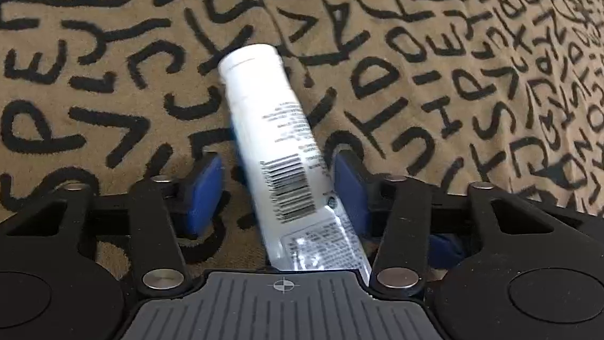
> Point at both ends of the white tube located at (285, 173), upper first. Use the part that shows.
(238, 49) and (334, 296)
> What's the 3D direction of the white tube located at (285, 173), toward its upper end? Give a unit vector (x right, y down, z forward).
[-0.36, -0.90, 0.24]
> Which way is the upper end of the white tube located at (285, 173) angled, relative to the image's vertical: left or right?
Left.
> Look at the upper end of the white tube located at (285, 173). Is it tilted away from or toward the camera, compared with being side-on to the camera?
Away from the camera.
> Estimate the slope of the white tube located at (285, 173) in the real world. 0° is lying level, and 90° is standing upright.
3°.
